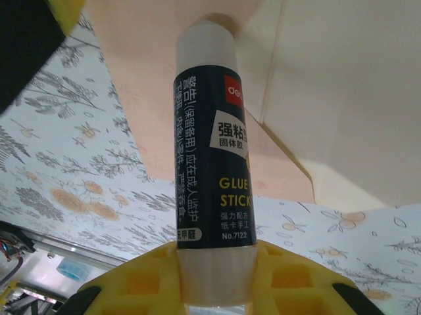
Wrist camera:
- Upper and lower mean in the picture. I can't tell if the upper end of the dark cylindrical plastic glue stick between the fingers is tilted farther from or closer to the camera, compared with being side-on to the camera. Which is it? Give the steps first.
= Ends: upper <202, 21>; lower <223, 305>
Axis, lower to upper (right, down, forward): [-0.07, -0.98, 0.20]
Result: farther from the camera
